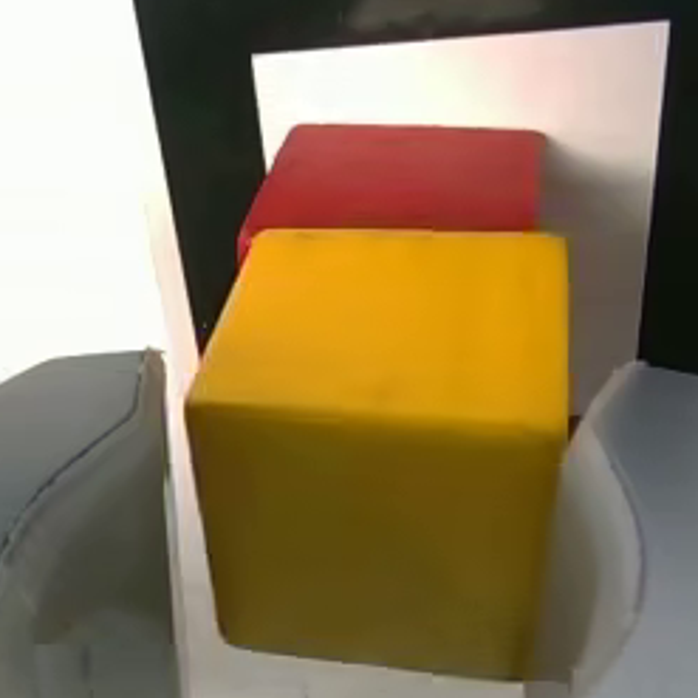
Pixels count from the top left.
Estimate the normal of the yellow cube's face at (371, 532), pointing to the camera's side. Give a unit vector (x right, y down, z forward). [-0.20, 0.43, -0.88]
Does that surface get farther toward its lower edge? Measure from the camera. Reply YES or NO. YES
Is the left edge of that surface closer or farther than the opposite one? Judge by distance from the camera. Farther
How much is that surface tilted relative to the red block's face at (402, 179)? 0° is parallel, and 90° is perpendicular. 86 degrees
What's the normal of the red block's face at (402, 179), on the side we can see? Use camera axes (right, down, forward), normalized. [0.01, -0.86, -0.51]
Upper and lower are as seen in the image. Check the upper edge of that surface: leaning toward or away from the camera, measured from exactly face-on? Away from the camera
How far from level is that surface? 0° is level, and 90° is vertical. 87 degrees
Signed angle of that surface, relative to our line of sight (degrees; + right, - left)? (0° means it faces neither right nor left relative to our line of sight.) 3
